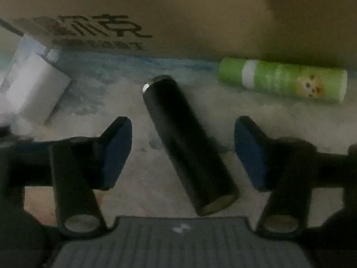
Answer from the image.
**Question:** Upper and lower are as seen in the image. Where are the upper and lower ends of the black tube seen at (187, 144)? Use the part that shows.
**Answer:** (152, 78) and (224, 209)

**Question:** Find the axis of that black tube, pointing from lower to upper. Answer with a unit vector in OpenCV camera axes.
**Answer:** [-0.39, -0.74, 0.54]

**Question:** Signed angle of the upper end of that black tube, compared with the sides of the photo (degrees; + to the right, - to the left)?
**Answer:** -29

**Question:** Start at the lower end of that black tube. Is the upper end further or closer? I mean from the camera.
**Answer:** further

